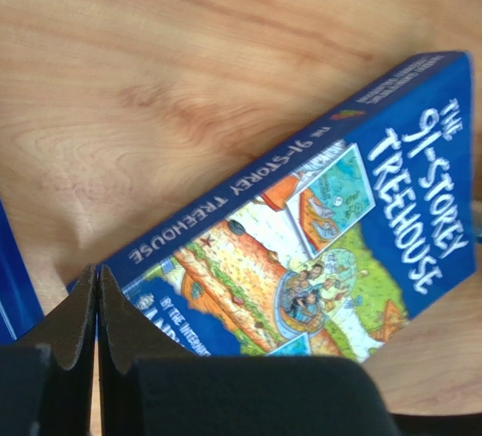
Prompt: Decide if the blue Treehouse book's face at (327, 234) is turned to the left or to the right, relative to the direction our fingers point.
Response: right

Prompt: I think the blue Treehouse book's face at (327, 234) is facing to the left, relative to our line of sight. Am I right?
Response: no

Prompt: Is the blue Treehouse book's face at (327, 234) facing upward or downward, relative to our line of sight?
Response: down

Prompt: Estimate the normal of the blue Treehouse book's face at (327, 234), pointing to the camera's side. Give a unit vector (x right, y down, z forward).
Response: [0.59, 0.32, -0.74]

